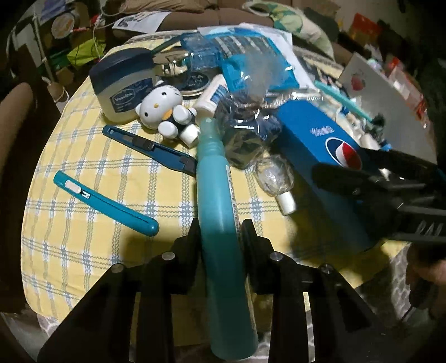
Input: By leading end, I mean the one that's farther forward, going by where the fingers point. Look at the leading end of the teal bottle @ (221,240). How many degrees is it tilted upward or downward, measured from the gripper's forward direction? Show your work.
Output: Ends: upper (206,117); lower (237,359)
Axis, lower to upper (right, down, forward): (-0.13, -0.87, 0.48)
Fingers: (-0.02, -0.27, 0.96)
Result: 45° upward
